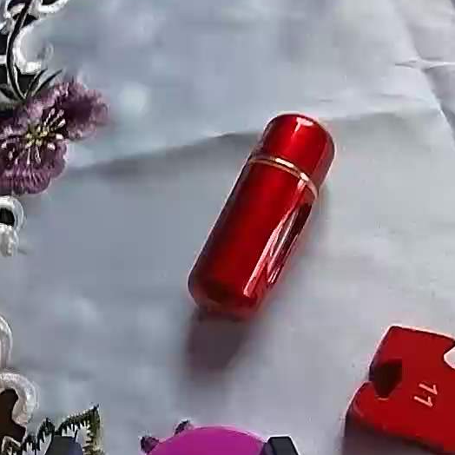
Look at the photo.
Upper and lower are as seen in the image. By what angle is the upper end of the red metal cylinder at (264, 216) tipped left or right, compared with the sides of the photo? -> right by 27°
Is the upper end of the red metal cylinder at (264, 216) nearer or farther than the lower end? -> farther
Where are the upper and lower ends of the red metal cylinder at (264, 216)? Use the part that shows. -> (313, 118) and (213, 314)
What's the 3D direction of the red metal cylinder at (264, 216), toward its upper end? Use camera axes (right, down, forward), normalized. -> [0.44, -0.84, 0.31]
